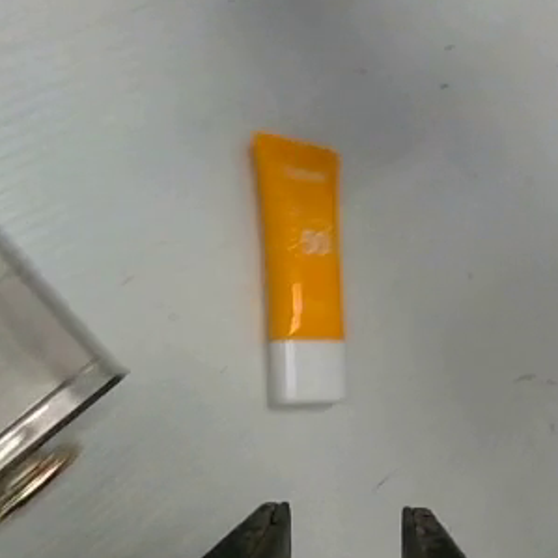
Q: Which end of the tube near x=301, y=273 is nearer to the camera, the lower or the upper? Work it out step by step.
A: Ends: lower x=308, y=405; upper x=294, y=132
Axis, upper to lower (right, down, forward): x=0.04, y=0.97, z=-0.25
Result: The lower end.
